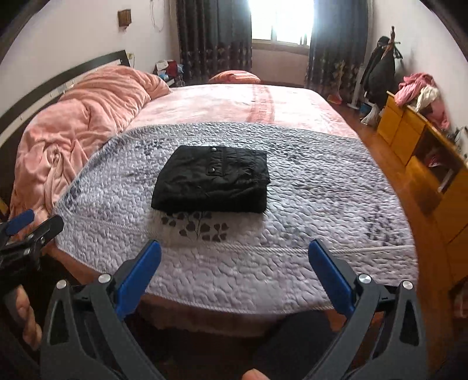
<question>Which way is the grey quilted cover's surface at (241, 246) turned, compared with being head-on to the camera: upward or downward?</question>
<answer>Upward</answer>
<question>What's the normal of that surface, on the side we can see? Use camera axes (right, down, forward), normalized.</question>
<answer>[-0.02, -0.66, -0.75]</answer>
